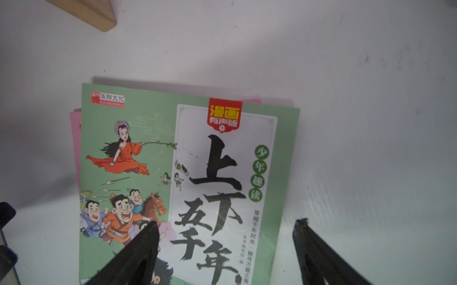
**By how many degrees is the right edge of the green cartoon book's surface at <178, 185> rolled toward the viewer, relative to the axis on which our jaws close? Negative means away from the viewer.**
11

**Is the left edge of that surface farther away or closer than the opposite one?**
farther away

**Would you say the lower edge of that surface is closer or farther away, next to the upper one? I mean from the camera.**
farther away

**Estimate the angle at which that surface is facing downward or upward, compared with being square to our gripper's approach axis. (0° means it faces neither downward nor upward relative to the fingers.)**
up by 20 degrees

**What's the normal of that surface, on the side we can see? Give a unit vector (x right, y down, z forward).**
[-0.17, 0.12, -0.98]

